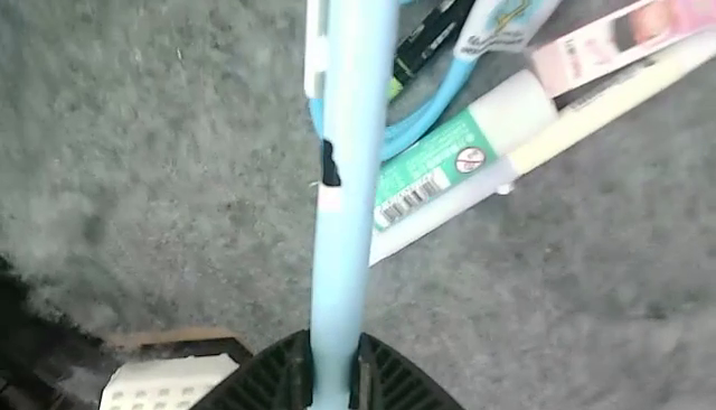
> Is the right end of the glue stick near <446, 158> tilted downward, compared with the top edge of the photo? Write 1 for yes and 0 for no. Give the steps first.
Ends: right <542, 87>; left <360, 221>
Result: 0
